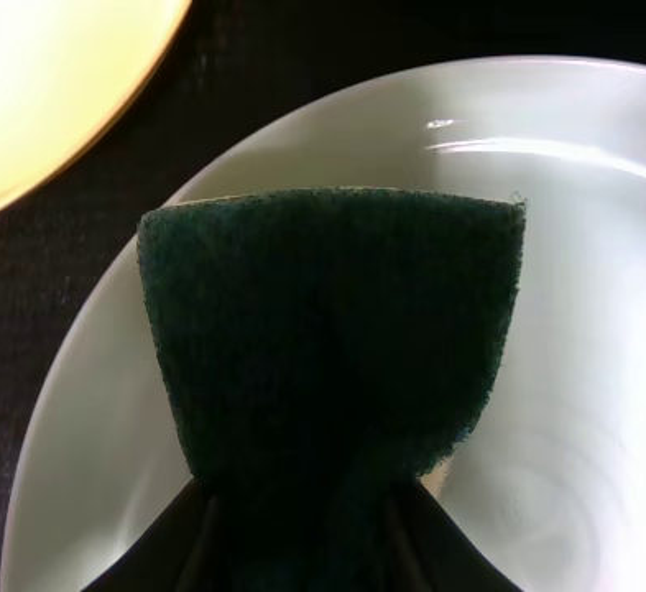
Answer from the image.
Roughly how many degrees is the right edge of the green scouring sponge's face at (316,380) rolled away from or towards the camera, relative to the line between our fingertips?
Away by 3°.

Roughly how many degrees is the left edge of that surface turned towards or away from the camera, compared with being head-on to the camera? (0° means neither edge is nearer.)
Towards by 4°.

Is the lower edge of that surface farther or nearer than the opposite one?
Farther.

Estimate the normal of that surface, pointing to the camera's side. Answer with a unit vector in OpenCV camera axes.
x=0.08, y=0.23, z=-0.97

